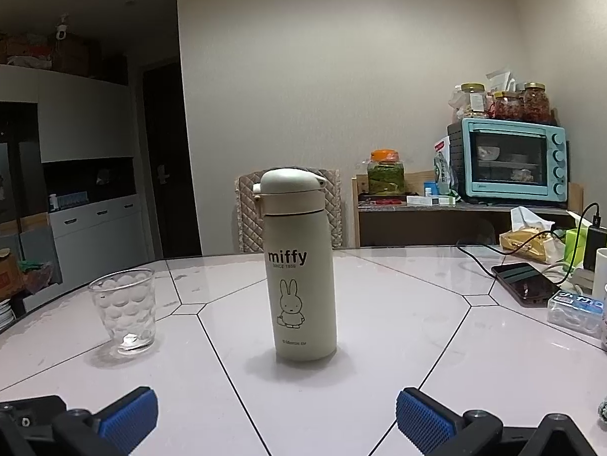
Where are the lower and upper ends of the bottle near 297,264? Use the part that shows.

307,360 and 286,168

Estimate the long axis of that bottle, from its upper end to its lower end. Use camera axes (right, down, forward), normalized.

x=0.10, y=0.99, z=0.13

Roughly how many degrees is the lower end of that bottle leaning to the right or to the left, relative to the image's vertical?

6 degrees right.

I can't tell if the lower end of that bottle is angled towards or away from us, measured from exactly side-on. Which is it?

Away.

